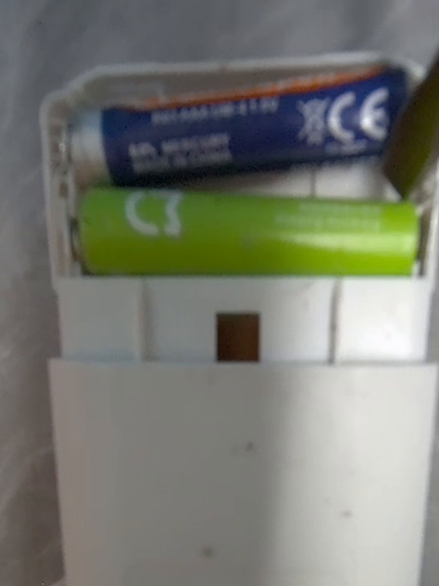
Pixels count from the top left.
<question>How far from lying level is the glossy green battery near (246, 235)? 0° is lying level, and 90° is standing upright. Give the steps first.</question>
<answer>Ends: left (73, 231); right (420, 240)
Axis, right to left (right, down, forward): [-1.00, -0.02, 0.09]
Up: [-0.42, -0.02, -0.91]
Result: 20°</answer>
